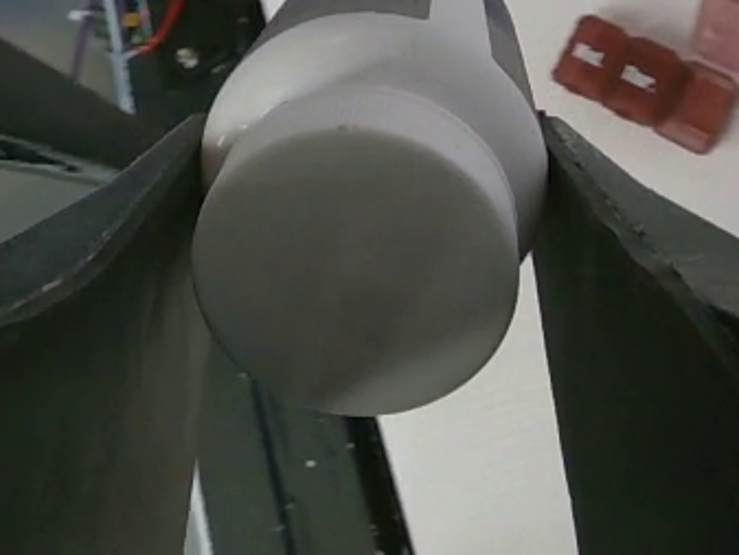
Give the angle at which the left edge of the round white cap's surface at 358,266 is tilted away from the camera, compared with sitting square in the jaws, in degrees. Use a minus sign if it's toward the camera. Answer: 4
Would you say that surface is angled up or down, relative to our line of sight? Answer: down
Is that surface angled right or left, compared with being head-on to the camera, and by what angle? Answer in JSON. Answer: {"direction": "left", "degrees": 7}
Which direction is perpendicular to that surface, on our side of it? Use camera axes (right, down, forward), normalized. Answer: x=-0.10, y=0.55, z=-0.83
